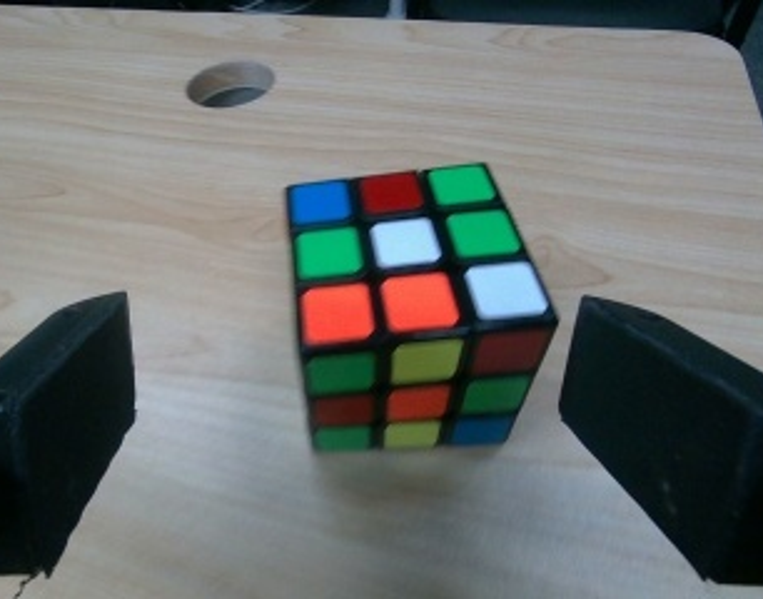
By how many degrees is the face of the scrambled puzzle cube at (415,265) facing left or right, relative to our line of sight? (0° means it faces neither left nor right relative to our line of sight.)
5 degrees right
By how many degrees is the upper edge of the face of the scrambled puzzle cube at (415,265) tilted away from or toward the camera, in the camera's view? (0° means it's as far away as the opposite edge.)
41 degrees away from the camera
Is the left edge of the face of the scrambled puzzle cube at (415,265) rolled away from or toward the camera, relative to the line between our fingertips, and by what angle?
6 degrees away from the camera
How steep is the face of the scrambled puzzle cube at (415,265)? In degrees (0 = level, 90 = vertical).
1 degree
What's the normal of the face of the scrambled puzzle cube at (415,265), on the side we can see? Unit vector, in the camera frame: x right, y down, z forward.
x=0.02, y=-0.61, z=-0.79
